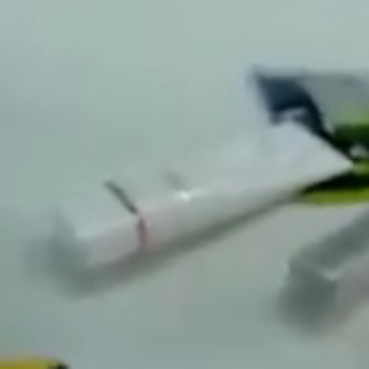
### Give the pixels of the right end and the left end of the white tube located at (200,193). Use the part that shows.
(342,139) and (58,246)

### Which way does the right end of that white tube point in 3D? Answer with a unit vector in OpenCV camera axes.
x=0.79, y=-0.28, z=0.55

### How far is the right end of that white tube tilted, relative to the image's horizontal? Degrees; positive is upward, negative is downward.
21

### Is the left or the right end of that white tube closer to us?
The left end.

